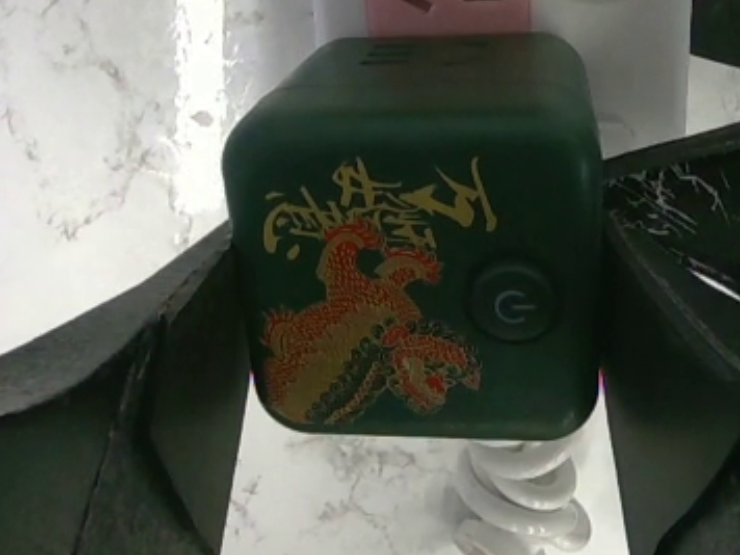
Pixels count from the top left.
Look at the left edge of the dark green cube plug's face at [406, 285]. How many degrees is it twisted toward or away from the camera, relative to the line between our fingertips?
Away from the camera by 4°.
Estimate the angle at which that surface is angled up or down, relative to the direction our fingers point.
Up by 35°.
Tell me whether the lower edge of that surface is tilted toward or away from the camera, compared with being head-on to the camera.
Away from the camera.
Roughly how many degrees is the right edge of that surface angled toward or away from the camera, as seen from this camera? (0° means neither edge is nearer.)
Toward the camera by 7°.
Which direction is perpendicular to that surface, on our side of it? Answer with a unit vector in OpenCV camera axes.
(-0.15, 0.43, -0.89)
